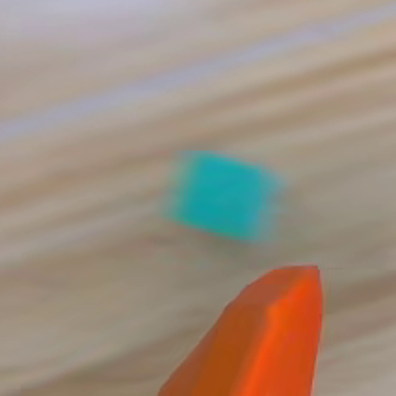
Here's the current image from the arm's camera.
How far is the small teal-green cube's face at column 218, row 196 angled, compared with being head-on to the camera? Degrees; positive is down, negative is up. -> -7
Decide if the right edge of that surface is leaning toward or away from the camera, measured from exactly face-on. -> Toward
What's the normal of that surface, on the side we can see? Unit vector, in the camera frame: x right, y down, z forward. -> [-0.28, -0.11, -0.95]
